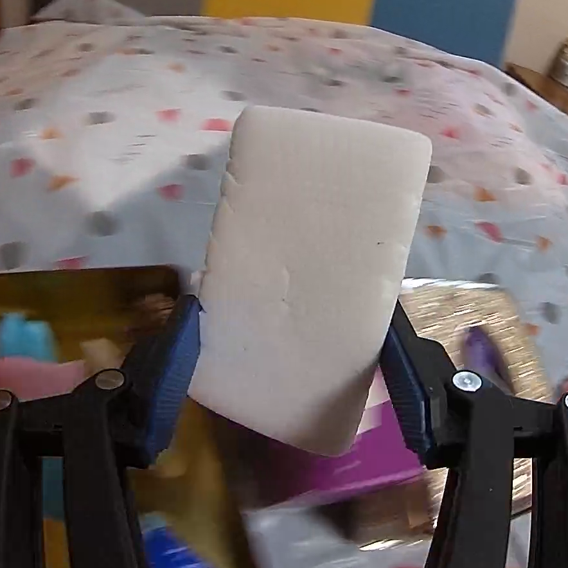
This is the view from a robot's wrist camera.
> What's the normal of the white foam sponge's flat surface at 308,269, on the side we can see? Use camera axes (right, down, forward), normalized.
x=-0.27, y=0.14, z=-0.95
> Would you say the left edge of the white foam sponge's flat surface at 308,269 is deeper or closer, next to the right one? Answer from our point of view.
Deeper.
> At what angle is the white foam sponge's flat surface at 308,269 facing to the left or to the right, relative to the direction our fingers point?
17° left.
